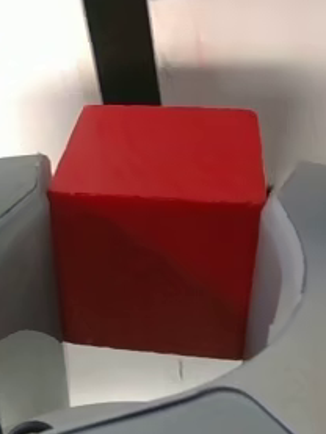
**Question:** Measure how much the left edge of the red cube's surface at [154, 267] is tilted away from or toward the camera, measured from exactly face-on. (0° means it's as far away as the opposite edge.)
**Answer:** 6° away from the camera

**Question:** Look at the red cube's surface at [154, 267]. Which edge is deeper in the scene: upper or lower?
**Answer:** the lower edge

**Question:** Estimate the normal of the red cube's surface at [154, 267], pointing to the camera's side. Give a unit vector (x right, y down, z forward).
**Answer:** (-0.08, 0.46, -0.88)

